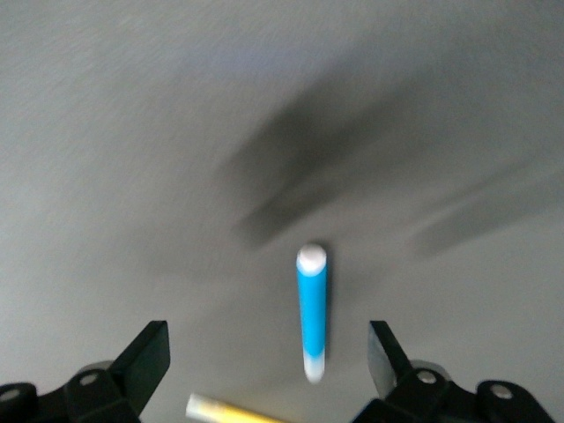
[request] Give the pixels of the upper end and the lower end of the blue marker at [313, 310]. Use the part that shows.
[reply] [312, 244] and [314, 382]
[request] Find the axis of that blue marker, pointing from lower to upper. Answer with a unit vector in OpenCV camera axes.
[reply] (-0.07, -0.75, -0.65)
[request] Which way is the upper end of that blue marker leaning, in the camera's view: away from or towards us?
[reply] Towards us
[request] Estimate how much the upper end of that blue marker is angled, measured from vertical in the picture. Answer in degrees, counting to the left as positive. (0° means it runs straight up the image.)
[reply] 1
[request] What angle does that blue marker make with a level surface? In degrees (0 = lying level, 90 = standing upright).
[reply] 0°
